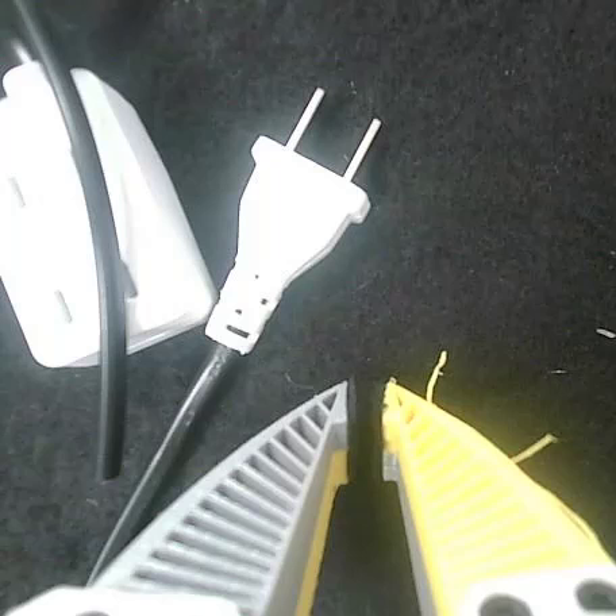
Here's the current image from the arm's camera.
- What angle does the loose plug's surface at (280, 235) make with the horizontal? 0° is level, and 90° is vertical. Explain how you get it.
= Normal (right, down, forward): [-0.19, -0.03, -0.98]
Up: [-0.15, -0.04, -0.99]
Result: 2°
